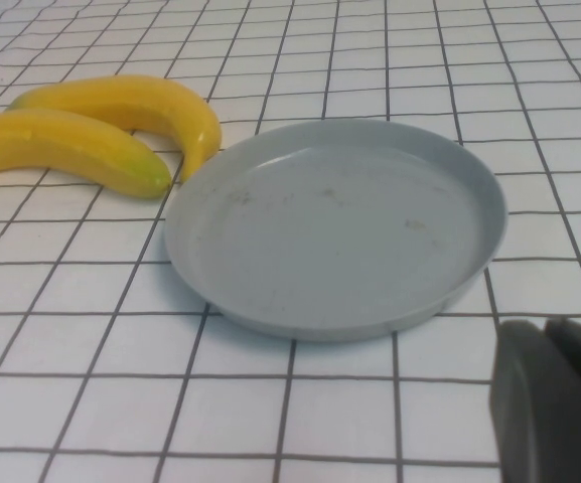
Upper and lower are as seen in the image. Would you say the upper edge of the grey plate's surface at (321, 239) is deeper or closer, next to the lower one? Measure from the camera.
Deeper

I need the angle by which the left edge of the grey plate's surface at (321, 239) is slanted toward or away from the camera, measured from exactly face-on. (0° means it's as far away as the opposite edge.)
Away from the camera by 8 deg

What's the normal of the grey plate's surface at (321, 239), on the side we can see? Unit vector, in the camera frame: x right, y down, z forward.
x=-0.12, y=-0.75, z=-0.65

